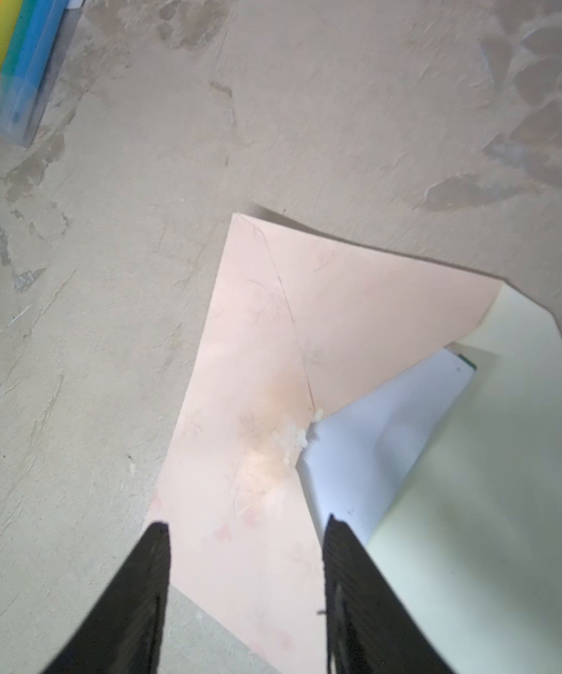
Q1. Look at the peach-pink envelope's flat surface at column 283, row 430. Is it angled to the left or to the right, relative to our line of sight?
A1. left

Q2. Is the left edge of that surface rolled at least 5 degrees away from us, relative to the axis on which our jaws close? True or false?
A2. true

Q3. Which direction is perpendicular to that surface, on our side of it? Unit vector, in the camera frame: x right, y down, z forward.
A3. (-0.30, -0.12, -0.94)

